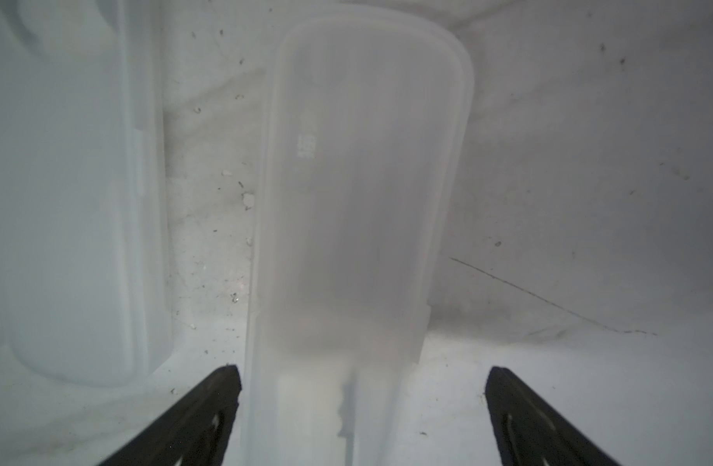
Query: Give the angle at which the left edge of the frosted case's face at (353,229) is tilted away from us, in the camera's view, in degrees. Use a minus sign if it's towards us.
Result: 6
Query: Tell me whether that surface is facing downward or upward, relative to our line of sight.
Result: down
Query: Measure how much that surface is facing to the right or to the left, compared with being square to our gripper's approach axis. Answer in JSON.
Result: {"direction": "left", "degrees": 3}
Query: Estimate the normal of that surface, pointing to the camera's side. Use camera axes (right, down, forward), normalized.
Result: [-0.09, 0.23, -0.97]
